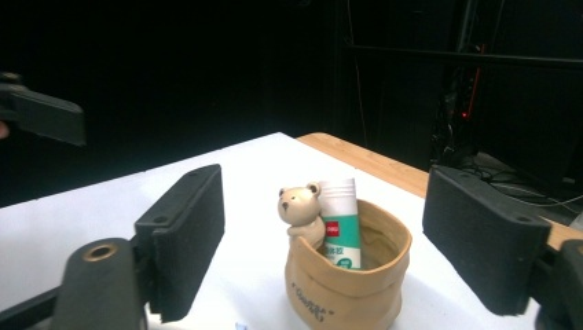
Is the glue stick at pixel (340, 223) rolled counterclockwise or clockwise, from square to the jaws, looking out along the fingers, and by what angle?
4° CCW.
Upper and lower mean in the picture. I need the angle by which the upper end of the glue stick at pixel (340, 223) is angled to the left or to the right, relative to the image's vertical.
4° left.
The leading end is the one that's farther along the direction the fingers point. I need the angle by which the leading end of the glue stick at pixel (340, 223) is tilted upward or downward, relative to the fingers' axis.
67° up.
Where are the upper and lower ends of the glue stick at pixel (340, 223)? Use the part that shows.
(337, 179) and (344, 269)
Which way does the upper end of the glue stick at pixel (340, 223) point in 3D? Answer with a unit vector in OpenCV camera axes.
x=-0.06, y=-0.99, z=0.09
